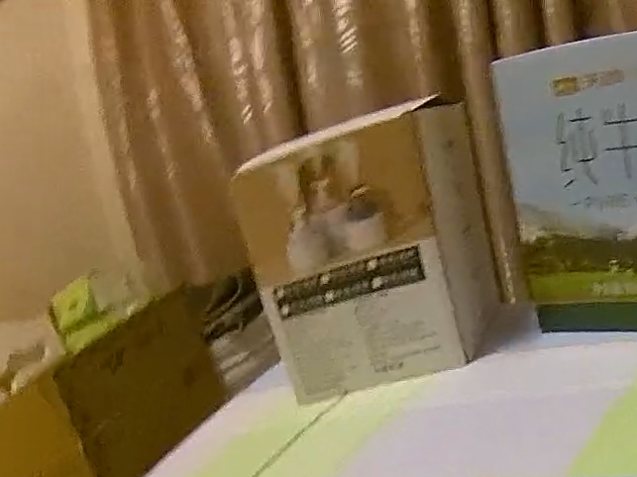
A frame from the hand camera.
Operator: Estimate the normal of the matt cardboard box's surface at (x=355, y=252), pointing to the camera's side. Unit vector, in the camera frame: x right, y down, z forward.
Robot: (-0.39, 0.20, -0.90)
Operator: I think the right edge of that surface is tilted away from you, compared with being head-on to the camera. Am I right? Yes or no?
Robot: No
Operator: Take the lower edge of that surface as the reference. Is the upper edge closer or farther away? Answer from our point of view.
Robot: Closer
